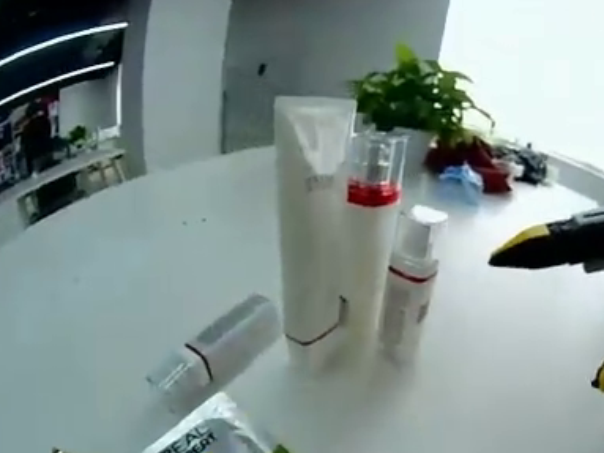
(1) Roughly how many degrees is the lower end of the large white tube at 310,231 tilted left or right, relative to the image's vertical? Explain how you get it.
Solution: Ends: lower 313,368; upper 315,96
Result: 0°
